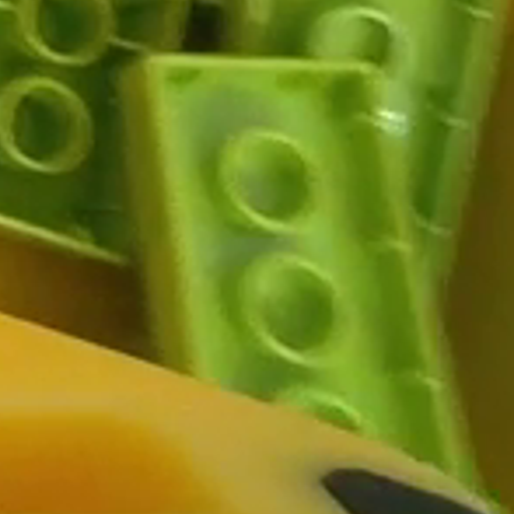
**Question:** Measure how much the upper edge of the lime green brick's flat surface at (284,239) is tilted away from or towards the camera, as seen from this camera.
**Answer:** Away by 6 degrees.

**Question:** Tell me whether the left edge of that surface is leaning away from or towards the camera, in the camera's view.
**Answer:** Towards.

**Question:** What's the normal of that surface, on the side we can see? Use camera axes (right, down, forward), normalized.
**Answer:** x=0.49, y=-0.07, z=-0.87

